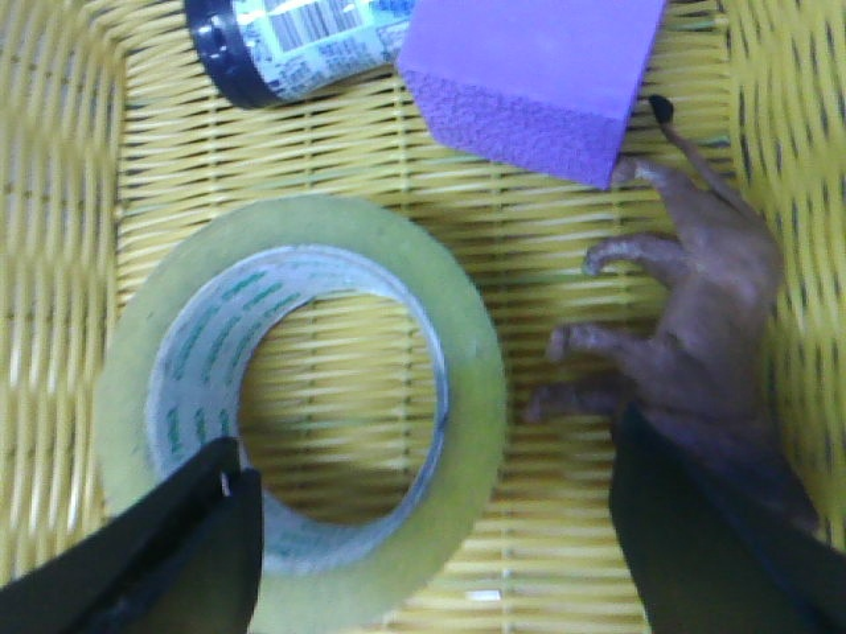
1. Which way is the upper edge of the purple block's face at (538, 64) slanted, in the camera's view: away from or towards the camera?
away
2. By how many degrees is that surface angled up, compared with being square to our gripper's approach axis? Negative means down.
28
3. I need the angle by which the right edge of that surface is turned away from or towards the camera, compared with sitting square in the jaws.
towards by 10°
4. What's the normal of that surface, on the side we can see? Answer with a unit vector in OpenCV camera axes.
x=-0.19, y=-0.10, z=-0.98
